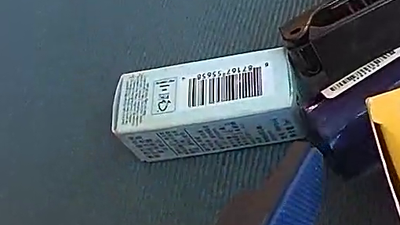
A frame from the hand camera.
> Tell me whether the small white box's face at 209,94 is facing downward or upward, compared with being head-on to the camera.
up
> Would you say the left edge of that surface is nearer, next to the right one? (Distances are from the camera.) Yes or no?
no
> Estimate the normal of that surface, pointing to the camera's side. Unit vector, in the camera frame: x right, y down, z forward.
(-0.36, -0.46, -0.81)
